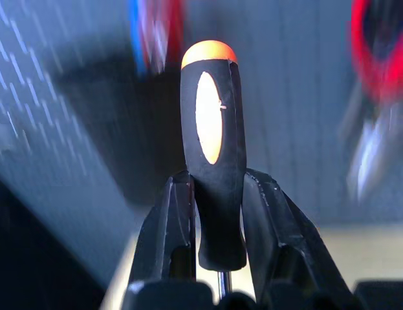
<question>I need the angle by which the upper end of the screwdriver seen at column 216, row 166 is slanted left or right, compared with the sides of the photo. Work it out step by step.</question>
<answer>Ends: upper column 205, row 40; lower column 226, row 297
Result: 5° left.</answer>
